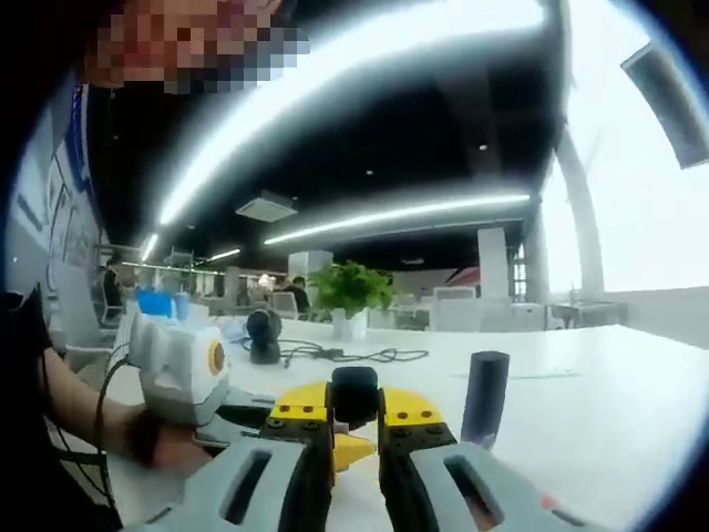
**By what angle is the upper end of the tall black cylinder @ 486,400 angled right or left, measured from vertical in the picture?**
Right by 10 degrees.

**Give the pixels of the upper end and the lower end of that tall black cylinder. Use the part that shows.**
492,351 and 475,448

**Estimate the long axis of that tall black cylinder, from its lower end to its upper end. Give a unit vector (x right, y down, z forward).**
(0.02, -0.99, 0.14)

